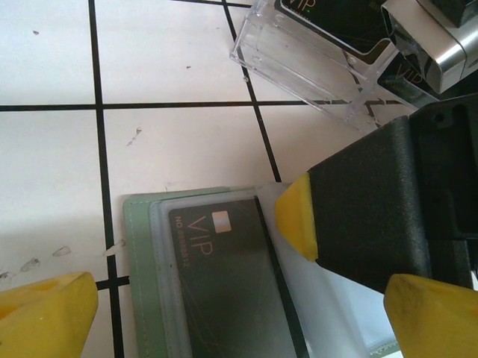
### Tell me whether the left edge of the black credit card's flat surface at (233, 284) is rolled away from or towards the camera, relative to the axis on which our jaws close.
towards

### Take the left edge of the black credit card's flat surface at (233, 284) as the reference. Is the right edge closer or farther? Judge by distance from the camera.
farther

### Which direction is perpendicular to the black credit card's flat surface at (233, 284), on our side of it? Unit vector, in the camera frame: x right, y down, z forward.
(0.30, -0.39, -0.87)

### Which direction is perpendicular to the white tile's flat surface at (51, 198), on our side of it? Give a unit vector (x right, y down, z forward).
(0.28, -0.41, -0.87)

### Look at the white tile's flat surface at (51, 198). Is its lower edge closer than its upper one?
yep

